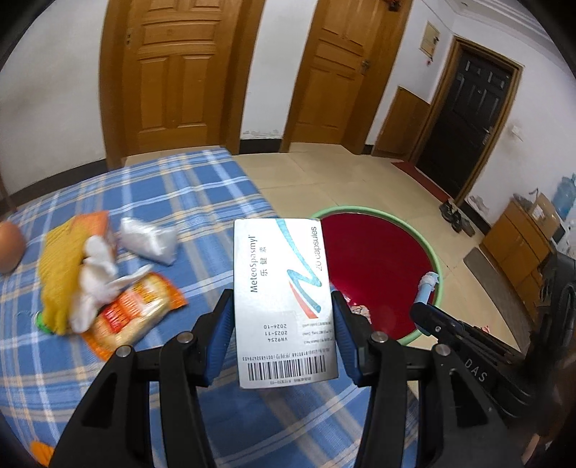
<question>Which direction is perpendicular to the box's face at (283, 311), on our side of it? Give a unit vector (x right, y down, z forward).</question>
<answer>[0.16, -0.41, -0.90]</answer>
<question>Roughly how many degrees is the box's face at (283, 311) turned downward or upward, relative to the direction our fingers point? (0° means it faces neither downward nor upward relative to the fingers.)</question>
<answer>39 degrees up.</answer>
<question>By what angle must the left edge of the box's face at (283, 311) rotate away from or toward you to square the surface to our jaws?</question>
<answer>Turn it 8 degrees away from me.</answer>
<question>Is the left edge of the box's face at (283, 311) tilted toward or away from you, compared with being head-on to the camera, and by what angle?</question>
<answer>8 degrees toward.</answer>
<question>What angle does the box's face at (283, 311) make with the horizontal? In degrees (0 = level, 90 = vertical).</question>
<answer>20 degrees.</answer>
